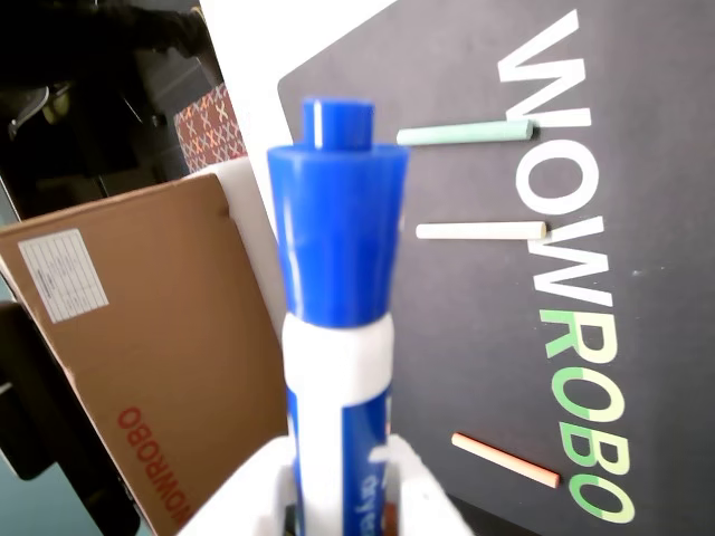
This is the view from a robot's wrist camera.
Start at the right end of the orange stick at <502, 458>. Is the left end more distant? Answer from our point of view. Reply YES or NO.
YES

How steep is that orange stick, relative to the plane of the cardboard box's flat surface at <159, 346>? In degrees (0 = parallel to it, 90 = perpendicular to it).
87 degrees.

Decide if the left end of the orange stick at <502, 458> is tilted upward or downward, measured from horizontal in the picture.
Up.

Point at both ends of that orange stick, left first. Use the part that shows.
<451, 437> and <558, 482>

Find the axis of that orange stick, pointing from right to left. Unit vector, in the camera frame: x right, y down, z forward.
x=-0.72, y=-0.07, z=0.69

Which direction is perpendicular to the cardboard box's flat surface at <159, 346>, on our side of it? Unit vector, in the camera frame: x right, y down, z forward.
x=0.70, y=0.03, z=-0.71

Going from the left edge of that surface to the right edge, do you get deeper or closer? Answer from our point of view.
Deeper.

